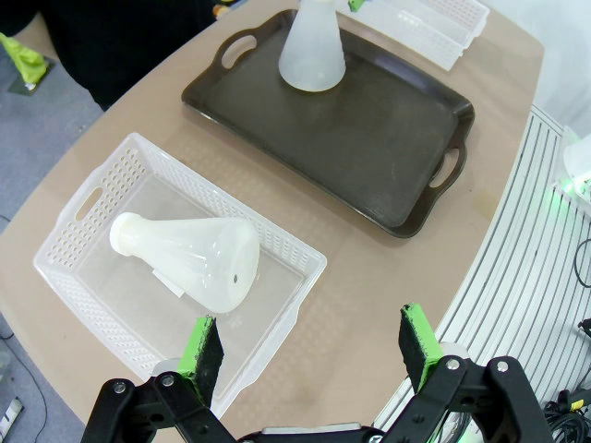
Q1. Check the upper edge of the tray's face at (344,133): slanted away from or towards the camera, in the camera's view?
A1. Away

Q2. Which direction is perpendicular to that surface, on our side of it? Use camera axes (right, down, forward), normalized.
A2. (0.03, -0.32, -0.95)

